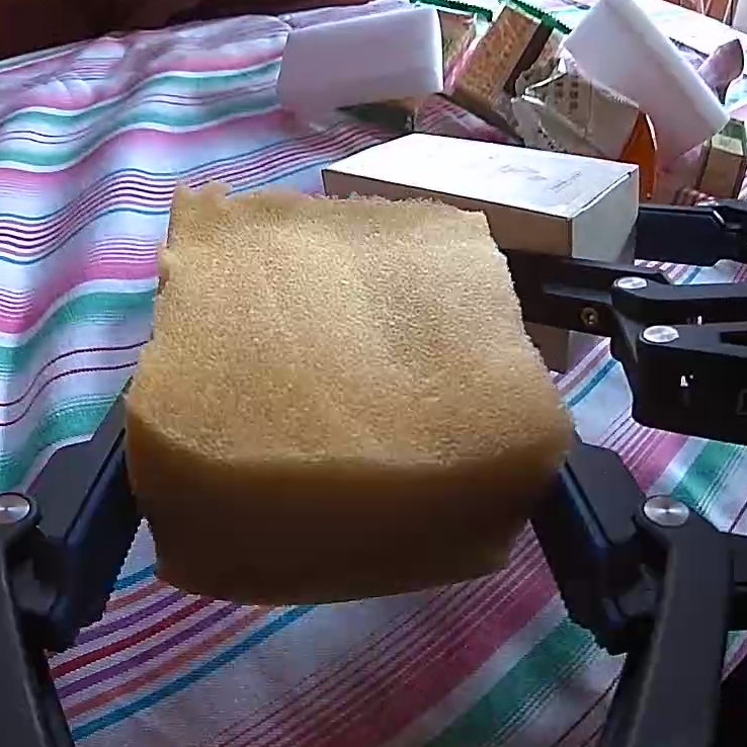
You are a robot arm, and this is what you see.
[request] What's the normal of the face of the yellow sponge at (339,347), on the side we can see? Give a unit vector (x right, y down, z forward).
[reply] [0.13, -0.63, -0.77]
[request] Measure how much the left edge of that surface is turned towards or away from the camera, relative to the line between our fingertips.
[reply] 4° towards the camera
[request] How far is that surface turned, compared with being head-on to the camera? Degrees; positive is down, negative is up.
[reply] -42
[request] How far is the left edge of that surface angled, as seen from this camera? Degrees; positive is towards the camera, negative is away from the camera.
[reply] 7
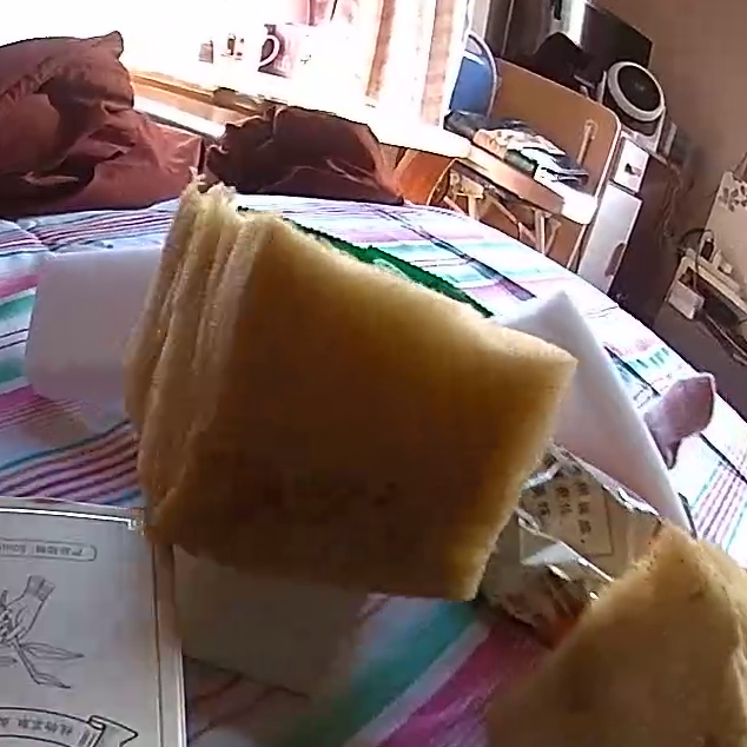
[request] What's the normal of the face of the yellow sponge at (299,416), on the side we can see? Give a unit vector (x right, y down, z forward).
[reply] [-0.01, 0.31, -0.95]
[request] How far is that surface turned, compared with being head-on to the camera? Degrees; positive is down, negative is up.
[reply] 21
